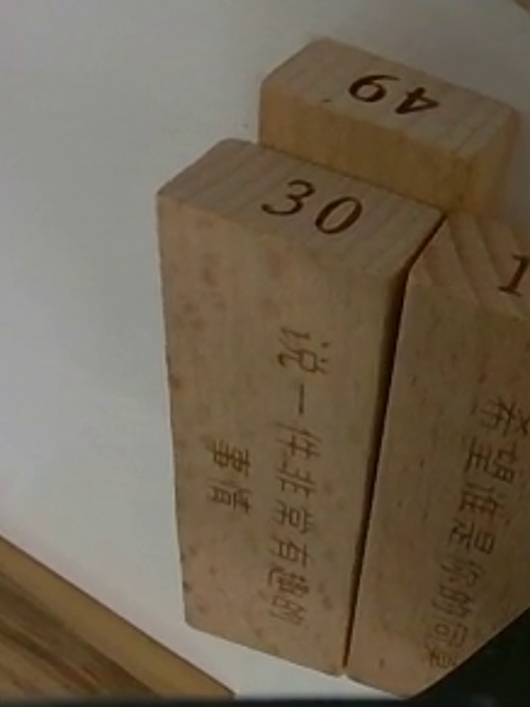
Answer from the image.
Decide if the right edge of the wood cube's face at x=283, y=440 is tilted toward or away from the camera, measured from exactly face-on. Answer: Toward
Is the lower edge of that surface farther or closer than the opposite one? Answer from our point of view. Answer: Farther
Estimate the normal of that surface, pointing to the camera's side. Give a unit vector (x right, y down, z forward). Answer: (-0.48, 0.58, -0.66)
